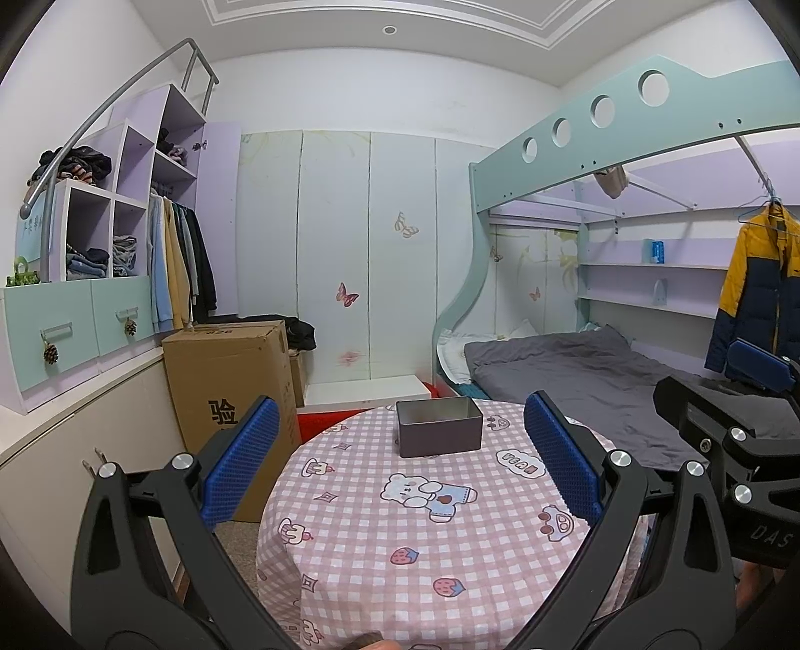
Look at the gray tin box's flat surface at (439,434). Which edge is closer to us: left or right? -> left
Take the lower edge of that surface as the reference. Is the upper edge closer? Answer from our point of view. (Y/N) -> Y
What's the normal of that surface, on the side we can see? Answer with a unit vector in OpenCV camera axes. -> (0.09, 0.16, -0.98)
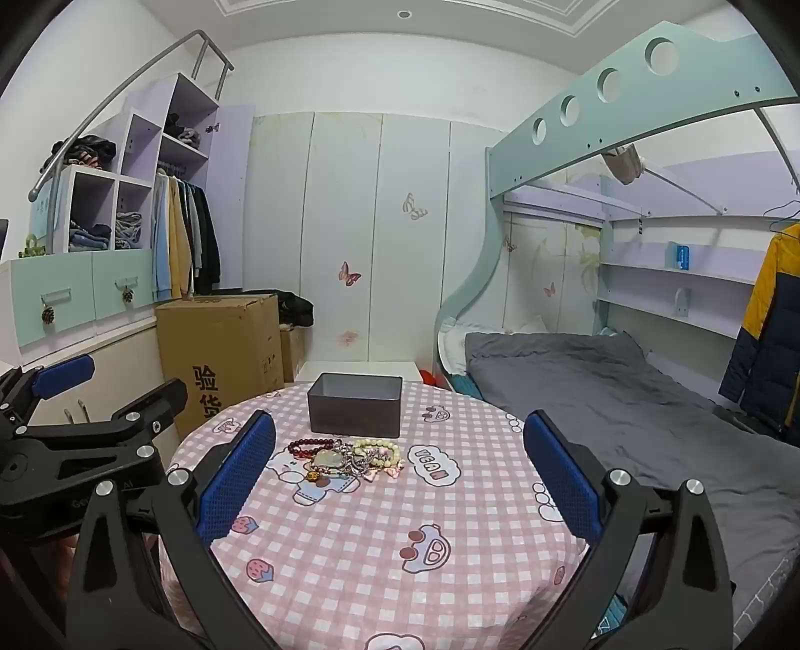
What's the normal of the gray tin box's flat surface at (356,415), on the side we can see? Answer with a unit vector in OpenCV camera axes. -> (-0.02, 0.19, -0.98)
